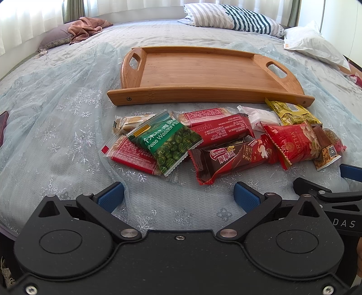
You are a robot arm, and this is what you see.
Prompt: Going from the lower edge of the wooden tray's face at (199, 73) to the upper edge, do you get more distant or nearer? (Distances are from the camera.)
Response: More distant

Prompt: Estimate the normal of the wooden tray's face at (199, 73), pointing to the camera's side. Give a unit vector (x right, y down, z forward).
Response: (0.04, -0.67, -0.74)

